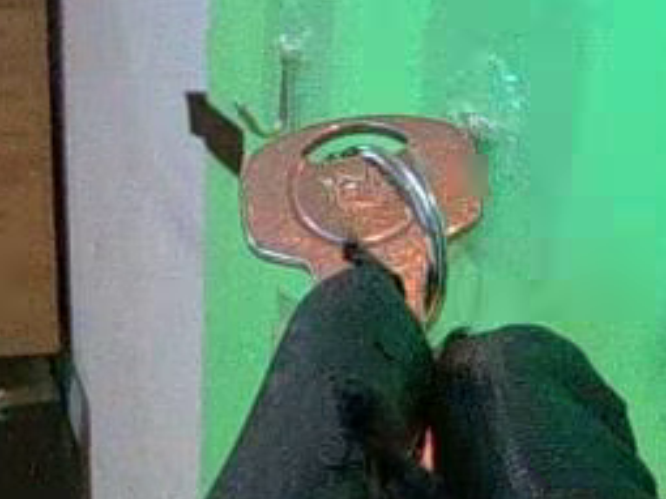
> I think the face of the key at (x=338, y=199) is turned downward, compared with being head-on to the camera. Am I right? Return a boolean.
False
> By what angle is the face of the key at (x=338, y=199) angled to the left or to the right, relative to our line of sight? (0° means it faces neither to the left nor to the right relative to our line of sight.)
To the right by 3°
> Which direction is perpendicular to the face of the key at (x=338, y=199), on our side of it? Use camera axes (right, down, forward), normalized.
(0.03, -0.55, -0.83)
